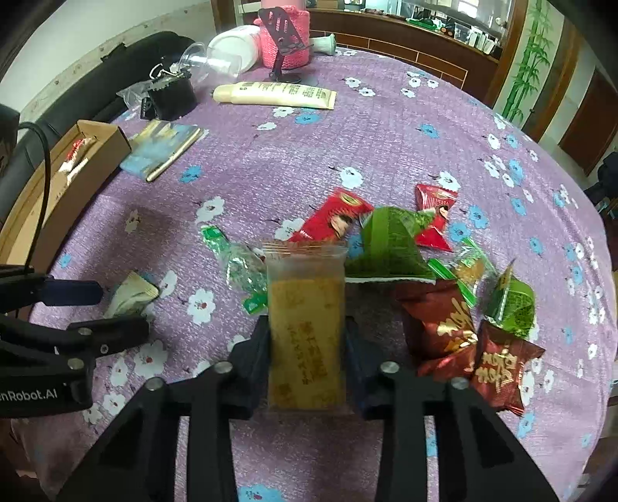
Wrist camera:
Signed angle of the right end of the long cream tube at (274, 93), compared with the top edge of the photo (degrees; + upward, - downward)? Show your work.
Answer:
Ends: right (335, 100); left (213, 94)
Result: -3
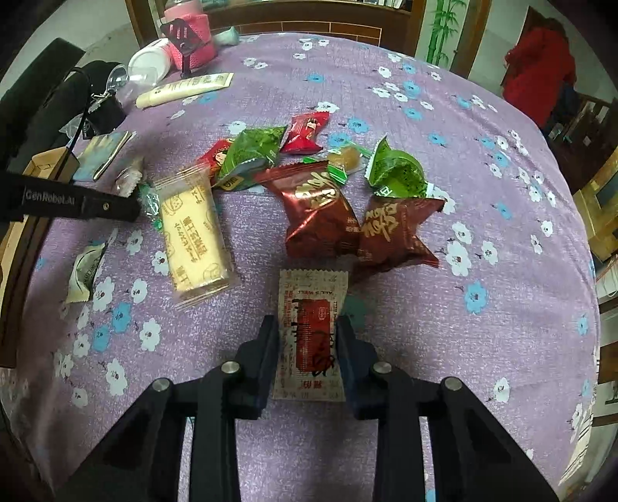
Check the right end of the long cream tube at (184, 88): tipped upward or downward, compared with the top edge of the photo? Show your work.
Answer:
Ends: right (233, 79); left (135, 104)
Result: Up
